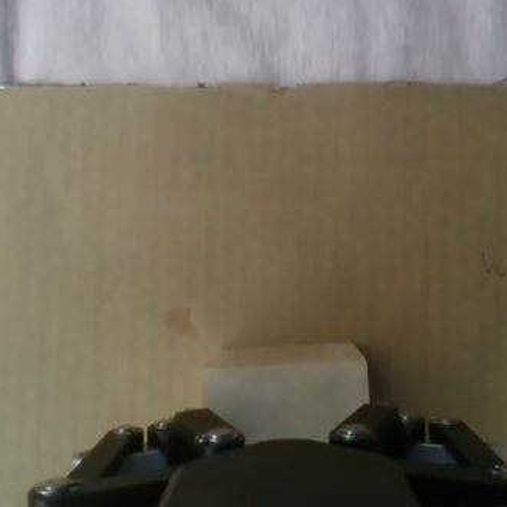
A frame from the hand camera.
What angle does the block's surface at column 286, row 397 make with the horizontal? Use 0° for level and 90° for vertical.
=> 1 deg
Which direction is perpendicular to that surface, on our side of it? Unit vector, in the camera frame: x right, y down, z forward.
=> (-0.03, -0.05, -1.00)
